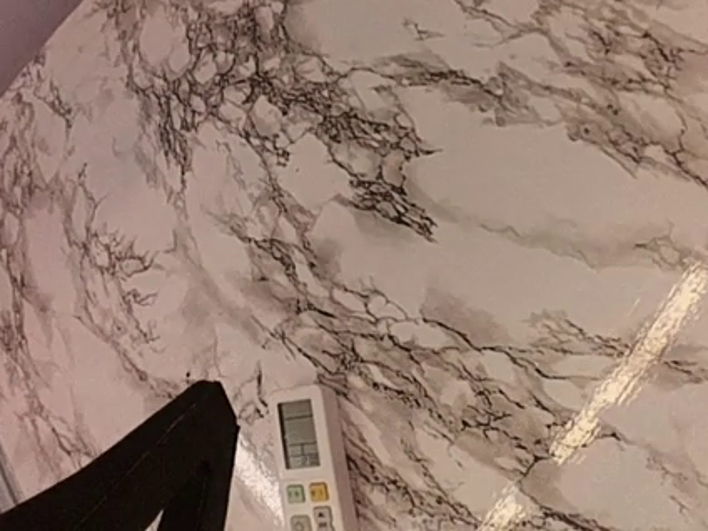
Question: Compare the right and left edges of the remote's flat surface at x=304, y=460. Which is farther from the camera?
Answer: left

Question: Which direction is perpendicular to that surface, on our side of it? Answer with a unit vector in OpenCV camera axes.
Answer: (-0.45, -0.30, -0.84)

